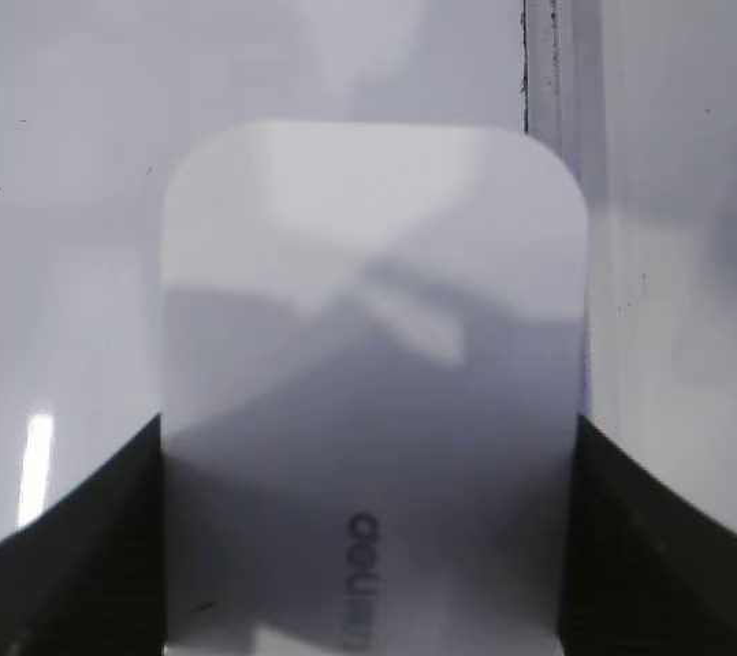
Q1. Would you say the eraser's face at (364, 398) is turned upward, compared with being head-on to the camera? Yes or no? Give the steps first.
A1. Normal (right, down, forward): x=-0.01, y=0.11, z=-0.99
Result: No.

